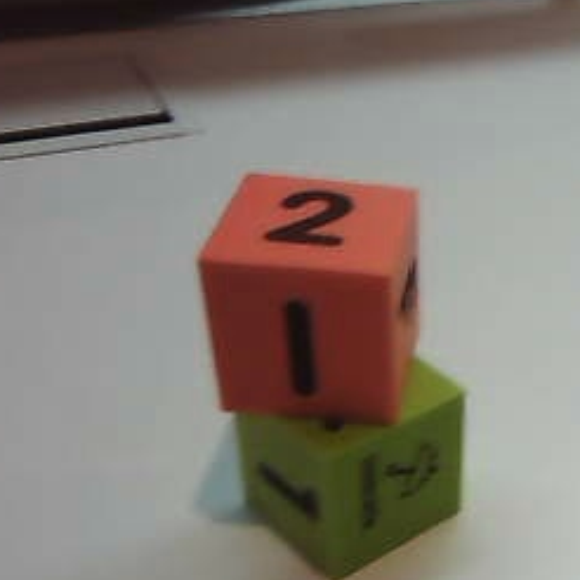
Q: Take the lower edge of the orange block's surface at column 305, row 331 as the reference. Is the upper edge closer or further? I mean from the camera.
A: closer
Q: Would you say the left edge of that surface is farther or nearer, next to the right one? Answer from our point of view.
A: farther
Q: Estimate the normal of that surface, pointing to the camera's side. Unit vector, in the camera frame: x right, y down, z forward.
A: x=-0.22, y=0.52, z=-0.82
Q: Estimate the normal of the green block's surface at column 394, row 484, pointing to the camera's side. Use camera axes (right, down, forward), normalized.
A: x=0.54, y=0.40, z=-0.74
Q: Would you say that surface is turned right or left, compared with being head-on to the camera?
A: right
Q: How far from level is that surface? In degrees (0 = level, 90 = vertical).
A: 90°
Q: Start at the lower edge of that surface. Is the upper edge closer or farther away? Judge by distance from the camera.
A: closer
